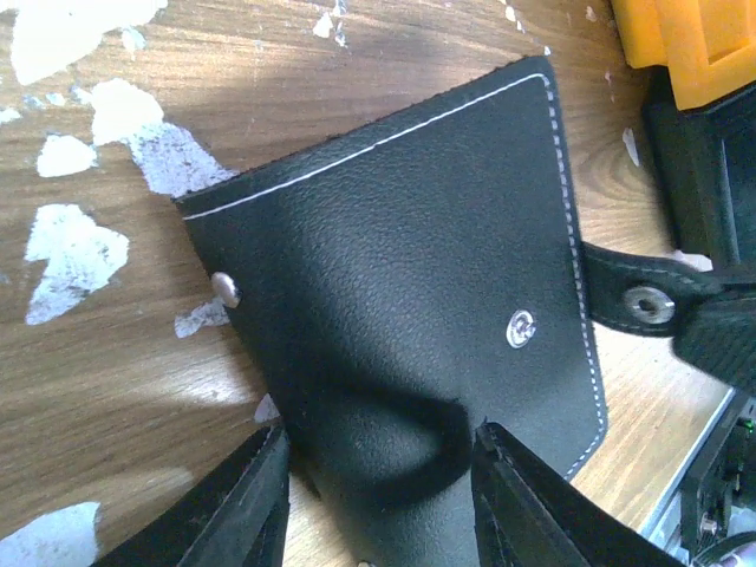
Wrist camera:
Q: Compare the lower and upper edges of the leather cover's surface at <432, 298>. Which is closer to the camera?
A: Upper
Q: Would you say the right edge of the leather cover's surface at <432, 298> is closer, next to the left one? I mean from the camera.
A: No
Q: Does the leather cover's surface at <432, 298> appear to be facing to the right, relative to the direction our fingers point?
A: Yes
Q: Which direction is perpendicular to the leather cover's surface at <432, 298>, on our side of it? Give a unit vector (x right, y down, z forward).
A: (0.50, 0.18, -0.85)
